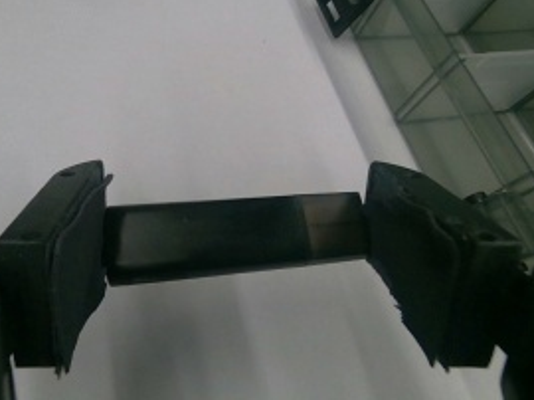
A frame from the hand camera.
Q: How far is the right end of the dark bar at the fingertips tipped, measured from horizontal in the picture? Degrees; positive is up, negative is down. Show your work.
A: Ends: right (365,226); left (106,247)
Result: 4
